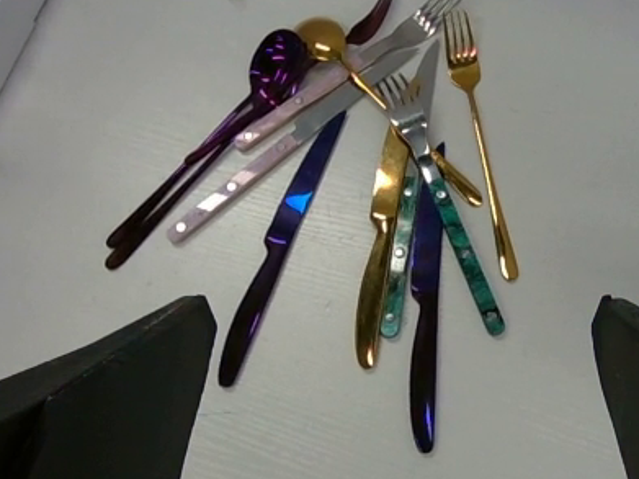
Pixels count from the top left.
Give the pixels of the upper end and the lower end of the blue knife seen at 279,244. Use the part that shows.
337,109 and 219,385
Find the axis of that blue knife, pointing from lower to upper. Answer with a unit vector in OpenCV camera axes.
(0.37, -0.90, 0.24)
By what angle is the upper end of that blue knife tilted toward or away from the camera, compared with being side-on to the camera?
Away from the camera by 13°
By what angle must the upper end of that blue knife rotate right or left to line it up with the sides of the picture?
Turn it left by 23°
